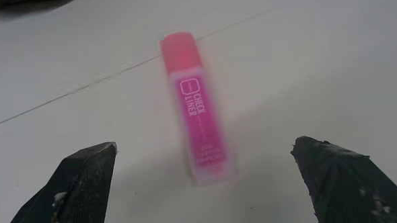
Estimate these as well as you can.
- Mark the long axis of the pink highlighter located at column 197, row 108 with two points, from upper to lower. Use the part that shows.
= column 178, row 32 and column 215, row 182
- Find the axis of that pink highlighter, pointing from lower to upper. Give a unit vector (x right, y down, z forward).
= [-0.21, -0.85, 0.49]
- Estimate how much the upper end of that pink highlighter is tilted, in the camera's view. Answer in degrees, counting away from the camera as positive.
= 33
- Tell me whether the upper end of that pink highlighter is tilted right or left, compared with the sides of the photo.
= Left
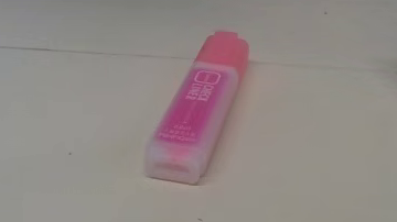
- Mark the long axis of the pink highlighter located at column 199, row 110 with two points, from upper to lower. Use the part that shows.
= column 236, row 33 and column 165, row 183
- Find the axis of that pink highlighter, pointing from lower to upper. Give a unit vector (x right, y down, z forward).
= [0.27, -0.55, 0.79]
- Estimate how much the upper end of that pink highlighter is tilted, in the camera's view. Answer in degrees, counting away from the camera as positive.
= 55
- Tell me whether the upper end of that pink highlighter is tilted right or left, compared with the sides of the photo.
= Right
